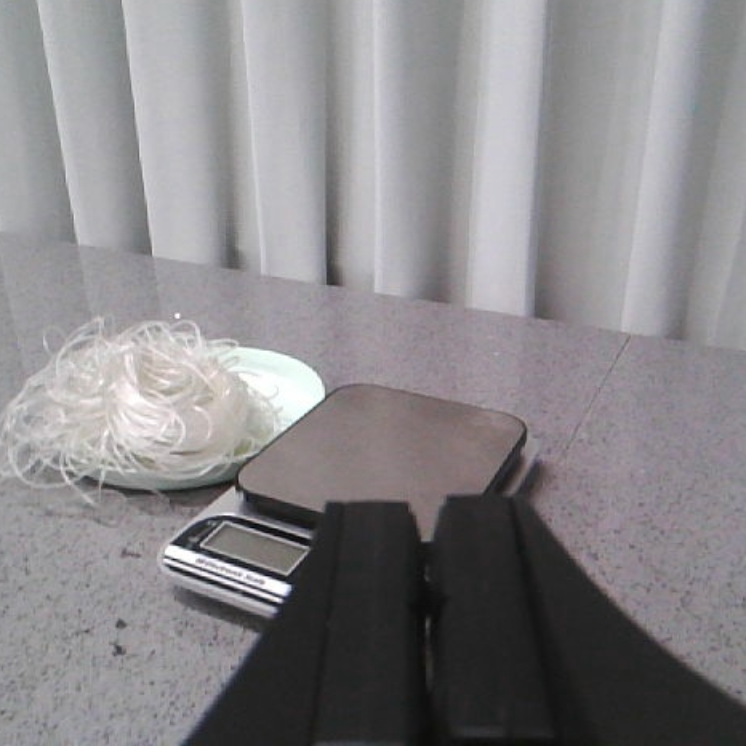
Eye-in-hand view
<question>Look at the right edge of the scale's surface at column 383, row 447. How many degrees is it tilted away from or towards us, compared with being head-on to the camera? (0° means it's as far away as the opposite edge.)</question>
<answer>2° towards</answer>
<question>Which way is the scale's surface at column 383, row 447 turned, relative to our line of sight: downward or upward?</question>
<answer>up</answer>
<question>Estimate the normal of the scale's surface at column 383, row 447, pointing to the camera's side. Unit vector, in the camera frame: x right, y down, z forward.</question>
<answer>x=-0.03, y=-0.89, z=-0.45</answer>
